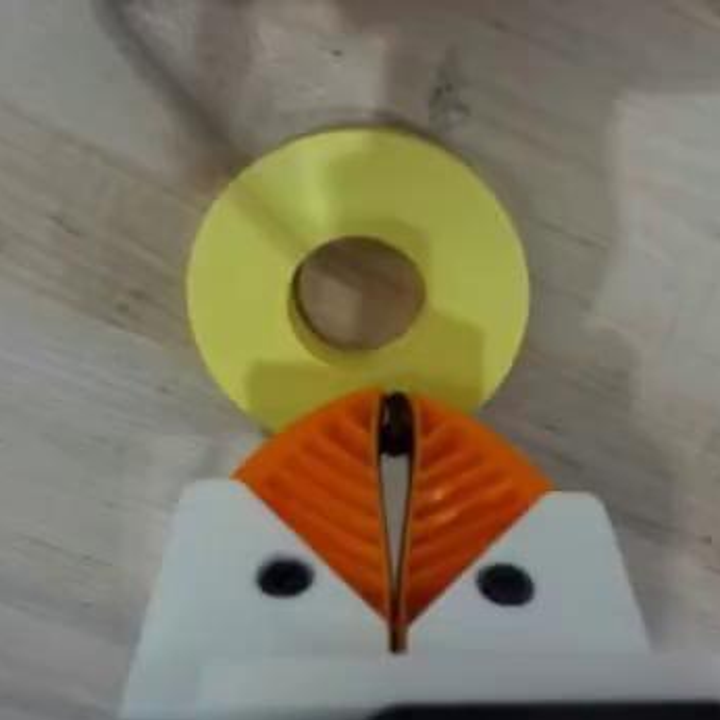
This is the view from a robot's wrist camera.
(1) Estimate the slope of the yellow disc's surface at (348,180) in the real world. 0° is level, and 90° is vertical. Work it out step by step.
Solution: Normal (right, down, forward): x=-0.03, y=0.39, z=-0.92
Up: x=-0.01, y=0.41, z=-0.91
Result: 1°.
